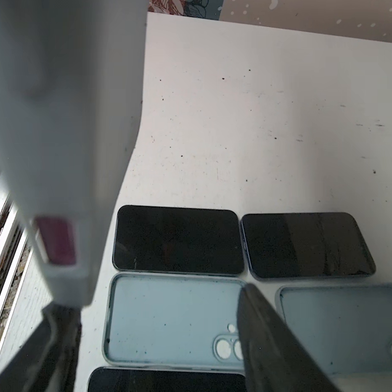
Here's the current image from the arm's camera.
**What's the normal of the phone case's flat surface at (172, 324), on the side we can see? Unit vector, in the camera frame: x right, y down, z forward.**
[0.17, -0.43, -0.88]

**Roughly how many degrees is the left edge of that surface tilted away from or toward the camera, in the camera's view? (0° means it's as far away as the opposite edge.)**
Toward by 6 degrees

